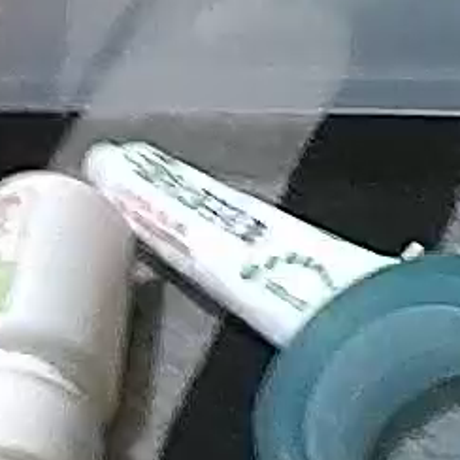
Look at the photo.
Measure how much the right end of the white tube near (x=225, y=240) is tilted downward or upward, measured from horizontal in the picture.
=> down by 30 deg
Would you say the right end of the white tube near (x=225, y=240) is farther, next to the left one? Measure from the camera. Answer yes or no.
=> no
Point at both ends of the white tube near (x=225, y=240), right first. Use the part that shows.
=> (x=368, y=320) and (x=87, y=156)
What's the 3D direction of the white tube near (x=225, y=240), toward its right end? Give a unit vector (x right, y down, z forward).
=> (0.58, 0.30, -0.75)
